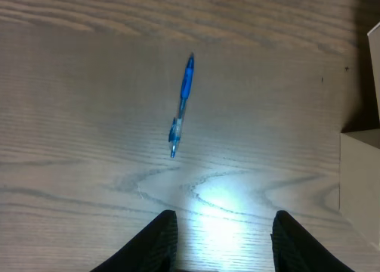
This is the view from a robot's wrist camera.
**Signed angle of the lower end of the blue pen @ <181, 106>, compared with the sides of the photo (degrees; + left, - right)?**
12

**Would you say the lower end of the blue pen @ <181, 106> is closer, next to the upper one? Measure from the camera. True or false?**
false

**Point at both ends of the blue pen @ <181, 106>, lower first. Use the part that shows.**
<170, 157> and <193, 53>

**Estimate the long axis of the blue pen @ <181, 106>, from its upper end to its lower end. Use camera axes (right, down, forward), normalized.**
[-0.22, 0.93, 0.29]

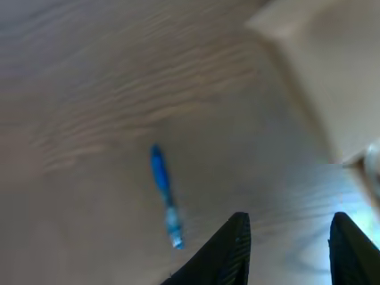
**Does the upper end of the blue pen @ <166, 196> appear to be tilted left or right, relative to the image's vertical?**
left

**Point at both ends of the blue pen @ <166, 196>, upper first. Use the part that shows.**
<153, 145> and <180, 249>

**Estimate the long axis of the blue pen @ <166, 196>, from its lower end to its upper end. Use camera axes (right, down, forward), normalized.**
[-0.23, -0.97, -0.06]

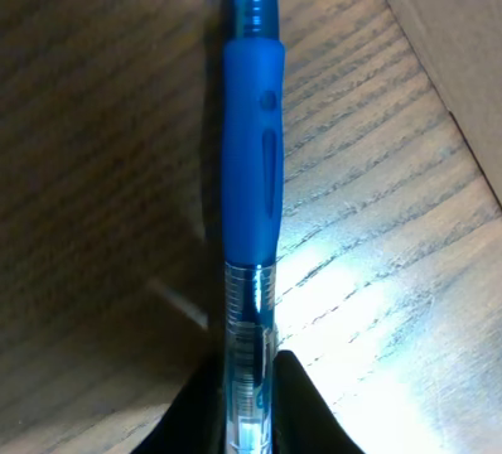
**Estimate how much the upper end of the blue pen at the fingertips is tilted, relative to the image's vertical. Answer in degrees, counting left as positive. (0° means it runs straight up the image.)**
-1

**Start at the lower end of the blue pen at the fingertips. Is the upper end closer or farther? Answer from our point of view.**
closer

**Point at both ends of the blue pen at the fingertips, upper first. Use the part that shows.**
<255, 0> and <247, 452>

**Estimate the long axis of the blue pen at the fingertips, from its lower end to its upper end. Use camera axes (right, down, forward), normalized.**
[0.02, -0.97, -0.23]

